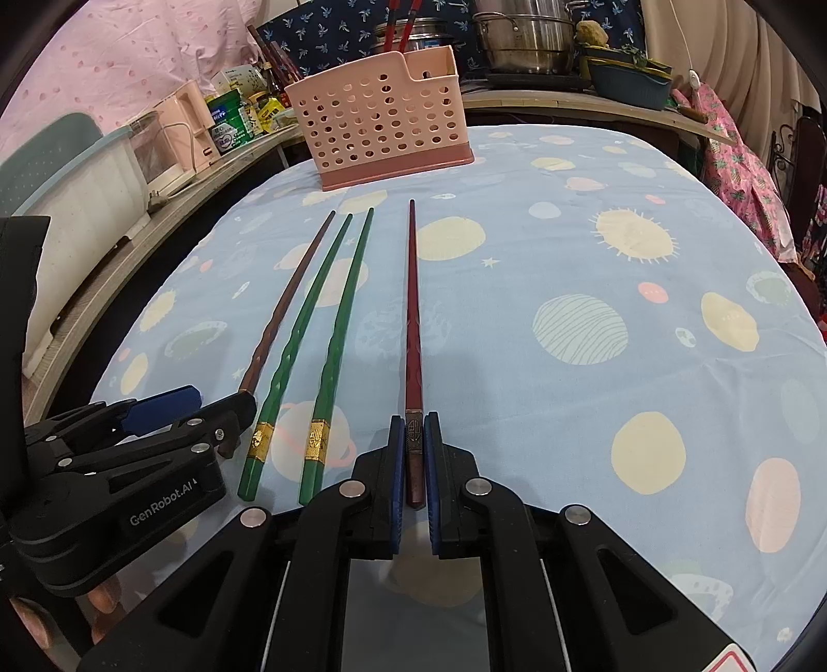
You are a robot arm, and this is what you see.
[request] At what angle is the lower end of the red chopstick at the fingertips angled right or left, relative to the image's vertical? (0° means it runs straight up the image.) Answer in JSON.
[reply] {"direction": "right", "degrees": 1}
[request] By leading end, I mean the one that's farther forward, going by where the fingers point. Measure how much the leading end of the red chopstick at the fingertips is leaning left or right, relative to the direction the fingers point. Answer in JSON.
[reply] {"direction": "left", "degrees": 1}
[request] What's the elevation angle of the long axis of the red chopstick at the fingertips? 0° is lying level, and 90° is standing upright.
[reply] 1°
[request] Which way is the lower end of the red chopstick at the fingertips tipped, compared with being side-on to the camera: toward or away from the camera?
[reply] Toward
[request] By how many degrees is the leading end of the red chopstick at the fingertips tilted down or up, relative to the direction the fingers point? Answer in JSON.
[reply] {"direction": "up", "degrees": 34}
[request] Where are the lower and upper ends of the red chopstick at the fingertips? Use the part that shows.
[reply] x=416, y=509 and x=411, y=199
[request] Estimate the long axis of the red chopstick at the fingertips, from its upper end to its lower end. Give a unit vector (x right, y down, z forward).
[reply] x=0.01, y=0.73, z=-0.68
